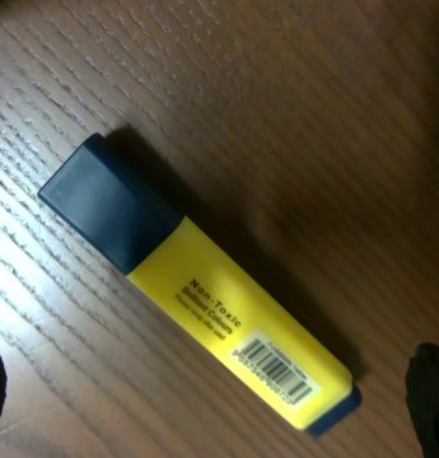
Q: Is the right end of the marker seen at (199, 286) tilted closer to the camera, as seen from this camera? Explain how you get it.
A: Ends: right (343, 422); left (67, 160)
Axis, left to right (right, down, forward): [0.69, 0.69, 0.23]
Result: No.
